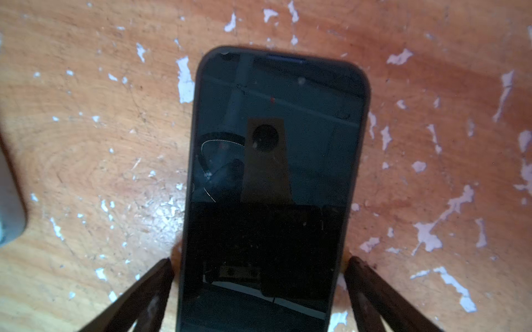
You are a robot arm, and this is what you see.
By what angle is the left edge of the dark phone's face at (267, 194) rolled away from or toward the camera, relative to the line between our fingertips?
Away from the camera by 1°
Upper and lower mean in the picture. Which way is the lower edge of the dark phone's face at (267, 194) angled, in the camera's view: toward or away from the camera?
Away from the camera
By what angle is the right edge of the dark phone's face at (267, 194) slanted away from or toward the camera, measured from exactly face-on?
Away from the camera by 1°
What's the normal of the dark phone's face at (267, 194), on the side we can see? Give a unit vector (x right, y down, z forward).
x=0.02, y=0.12, z=-0.99
